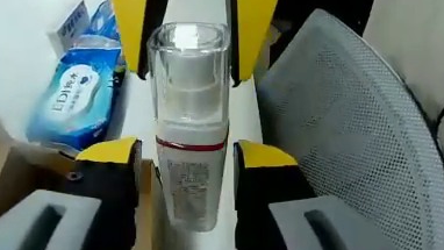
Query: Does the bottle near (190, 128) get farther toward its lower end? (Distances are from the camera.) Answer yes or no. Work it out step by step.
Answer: Ends: lower (194, 231); upper (187, 22)
Axis, upper to lower (right, down, forward): x=-0.02, y=0.84, z=0.55
Result: Yes
